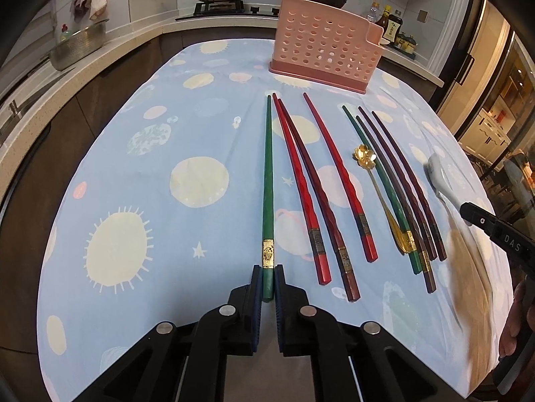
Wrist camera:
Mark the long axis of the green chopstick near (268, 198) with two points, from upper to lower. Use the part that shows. (268, 95) and (267, 301)
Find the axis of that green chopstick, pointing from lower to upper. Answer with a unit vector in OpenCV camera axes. x=0.01, y=-0.83, z=0.56
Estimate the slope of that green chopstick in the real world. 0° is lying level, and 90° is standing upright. 1°
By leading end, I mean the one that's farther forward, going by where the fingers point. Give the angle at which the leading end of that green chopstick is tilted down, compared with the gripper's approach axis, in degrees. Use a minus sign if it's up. -45
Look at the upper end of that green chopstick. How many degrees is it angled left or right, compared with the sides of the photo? 0°
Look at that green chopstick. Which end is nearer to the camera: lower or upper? The lower end
